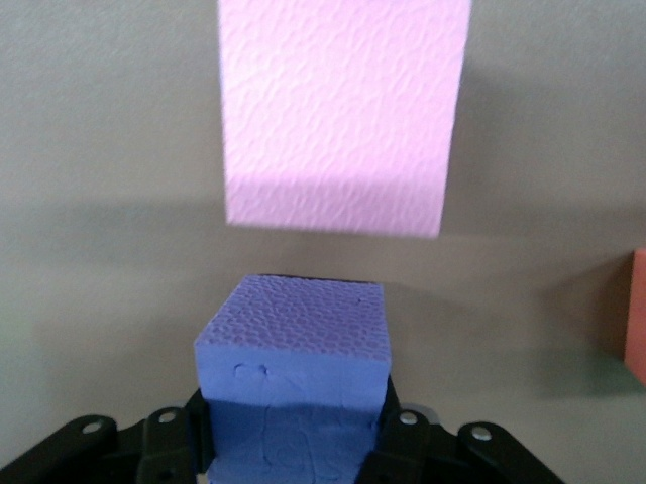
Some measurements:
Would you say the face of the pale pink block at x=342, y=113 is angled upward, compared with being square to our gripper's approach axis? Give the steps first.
Normal (right, down, forward): [-0.06, 0.33, -0.94]
Fingers: [0.01, -0.08, 1.00]
Result: nope
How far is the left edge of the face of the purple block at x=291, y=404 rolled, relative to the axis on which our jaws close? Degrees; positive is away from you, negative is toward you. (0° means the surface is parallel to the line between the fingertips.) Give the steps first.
Normal (right, down, forward): [-0.09, 0.26, -0.96]
Line between the fingertips: [1.00, -0.02, -0.01]
Result: 5
